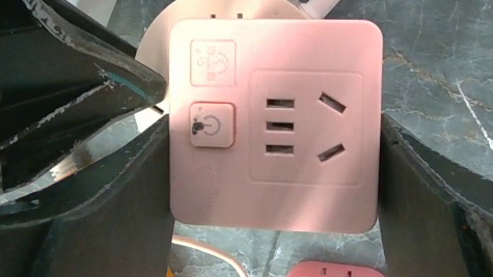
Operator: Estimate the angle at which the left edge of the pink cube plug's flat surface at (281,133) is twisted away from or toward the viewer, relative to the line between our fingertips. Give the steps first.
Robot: Normal (right, down, forward): x=-0.18, y=0.24, z=-0.95
Line between the fingertips: x=1.00, y=0.01, z=-0.08
Result: 6 degrees away from the viewer.
